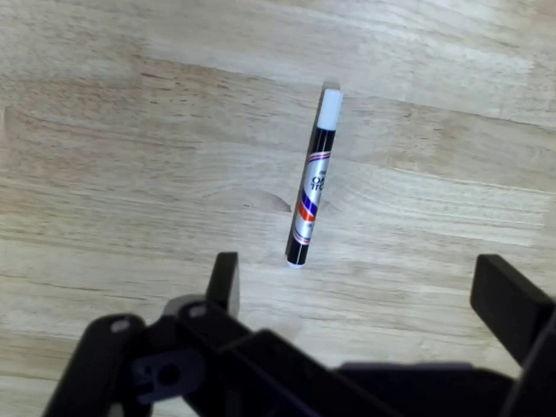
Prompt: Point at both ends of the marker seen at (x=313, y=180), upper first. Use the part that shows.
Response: (x=334, y=89) and (x=293, y=267)

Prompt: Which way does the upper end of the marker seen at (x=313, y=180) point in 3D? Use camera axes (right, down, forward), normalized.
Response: [0.19, -0.92, -0.34]

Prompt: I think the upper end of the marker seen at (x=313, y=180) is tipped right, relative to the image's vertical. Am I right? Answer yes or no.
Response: yes

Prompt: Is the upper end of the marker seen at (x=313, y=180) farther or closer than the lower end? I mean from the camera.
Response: closer

